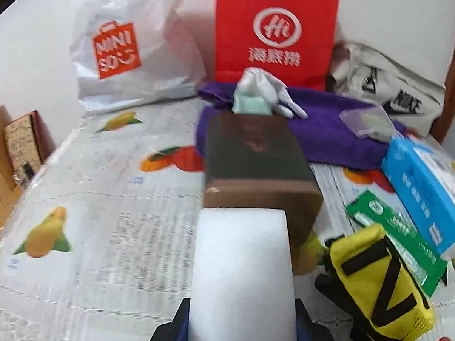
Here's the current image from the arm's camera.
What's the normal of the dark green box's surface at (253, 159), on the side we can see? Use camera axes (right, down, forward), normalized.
x=0.02, y=-0.79, z=-0.61
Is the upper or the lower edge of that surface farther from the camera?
upper
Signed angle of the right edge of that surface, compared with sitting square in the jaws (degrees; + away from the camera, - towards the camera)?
3
